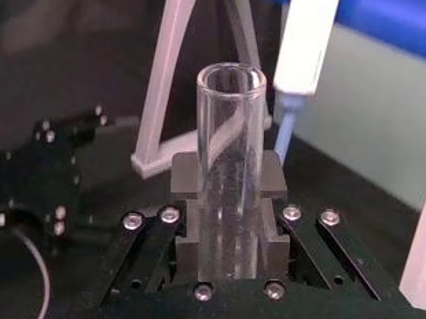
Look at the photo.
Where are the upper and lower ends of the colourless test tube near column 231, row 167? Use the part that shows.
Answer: column 237, row 63 and column 224, row 282
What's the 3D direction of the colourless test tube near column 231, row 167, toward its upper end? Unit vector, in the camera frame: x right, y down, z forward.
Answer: [0.06, -0.89, -0.44]
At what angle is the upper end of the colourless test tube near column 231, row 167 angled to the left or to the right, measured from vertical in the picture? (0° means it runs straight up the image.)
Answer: 3 degrees right
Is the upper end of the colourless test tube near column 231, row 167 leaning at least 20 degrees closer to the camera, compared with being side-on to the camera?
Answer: yes
